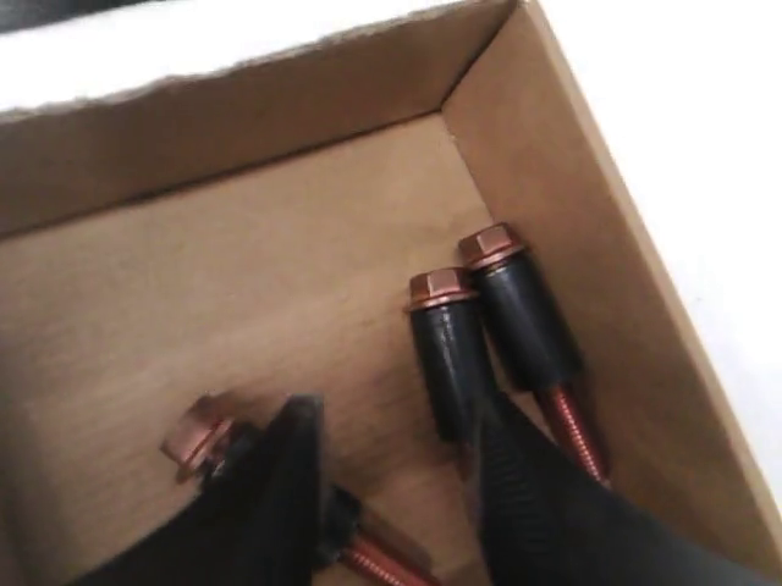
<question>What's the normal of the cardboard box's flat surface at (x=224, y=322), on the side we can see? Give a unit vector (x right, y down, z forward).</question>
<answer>[0.27, -0.15, -0.95]</answer>
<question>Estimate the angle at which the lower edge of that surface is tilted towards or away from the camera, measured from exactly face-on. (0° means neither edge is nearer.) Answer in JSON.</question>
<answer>{"direction": "towards", "degrees": 6}</answer>
